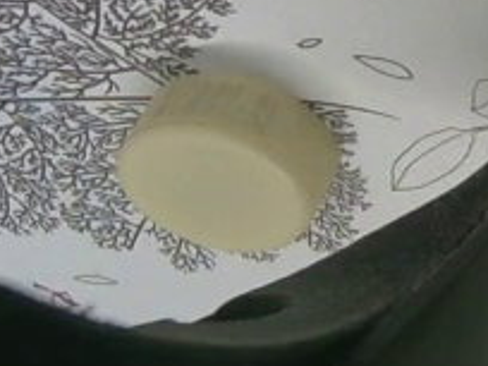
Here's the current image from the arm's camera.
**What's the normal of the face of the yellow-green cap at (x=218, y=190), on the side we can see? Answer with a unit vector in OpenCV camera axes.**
[-0.37, 0.69, -0.63]

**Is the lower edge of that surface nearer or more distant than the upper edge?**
more distant

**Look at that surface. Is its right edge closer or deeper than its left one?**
closer

